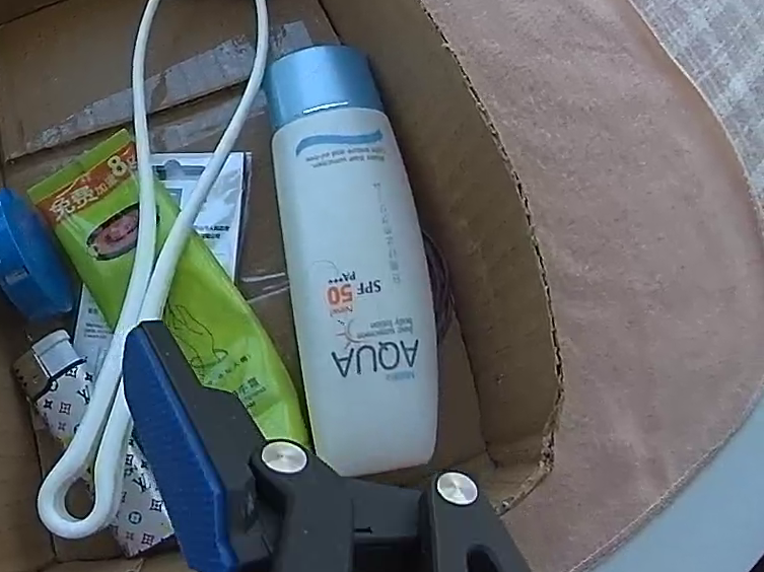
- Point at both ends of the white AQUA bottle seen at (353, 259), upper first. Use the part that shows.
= (305, 48) and (371, 475)
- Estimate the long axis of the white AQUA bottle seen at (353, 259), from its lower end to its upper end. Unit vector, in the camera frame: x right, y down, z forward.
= x=-0.18, y=-0.95, z=0.25
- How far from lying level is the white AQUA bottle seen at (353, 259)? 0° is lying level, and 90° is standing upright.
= 1 degree
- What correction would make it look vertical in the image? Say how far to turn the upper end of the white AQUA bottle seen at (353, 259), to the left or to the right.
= Turn it 9 degrees right
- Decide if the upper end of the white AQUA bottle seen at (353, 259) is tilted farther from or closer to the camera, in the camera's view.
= Farther
